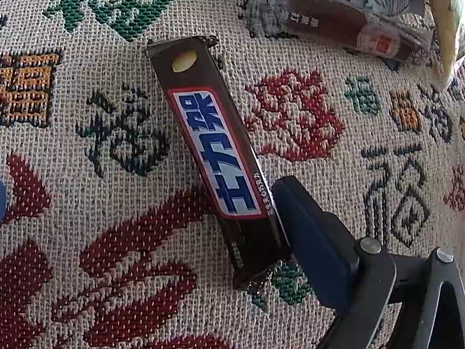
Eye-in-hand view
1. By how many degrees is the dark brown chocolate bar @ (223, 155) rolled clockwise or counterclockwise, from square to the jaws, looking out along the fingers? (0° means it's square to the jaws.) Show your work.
Ends: upper (170, 34); lower (268, 278)
Axis, lower to upper (right, down, forward): [-0.38, -0.92, -0.09]
Fingers: [-0.29, -0.51, 0.81]
Result: 24° counterclockwise
